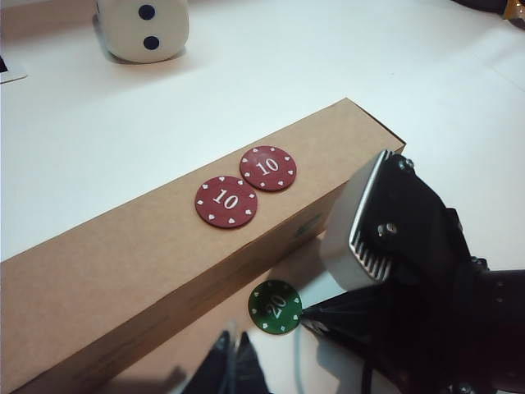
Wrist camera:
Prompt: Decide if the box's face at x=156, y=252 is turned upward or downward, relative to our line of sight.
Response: upward

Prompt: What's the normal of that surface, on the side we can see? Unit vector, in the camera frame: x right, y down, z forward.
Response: x=0.14, y=-0.56, z=-0.81

